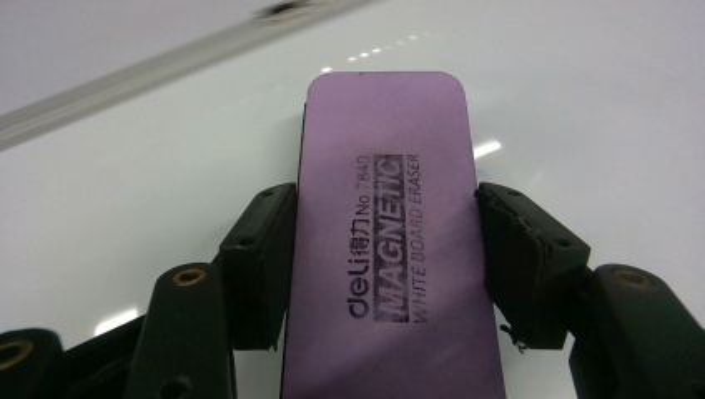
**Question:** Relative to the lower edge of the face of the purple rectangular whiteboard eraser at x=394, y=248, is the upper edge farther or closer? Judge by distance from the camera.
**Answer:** Farther.

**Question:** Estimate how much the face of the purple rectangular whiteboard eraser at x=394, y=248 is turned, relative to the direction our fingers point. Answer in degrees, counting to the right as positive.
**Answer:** 0

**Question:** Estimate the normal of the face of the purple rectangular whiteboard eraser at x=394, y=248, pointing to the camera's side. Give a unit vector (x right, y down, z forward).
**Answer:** [0.00, -0.40, -0.92]

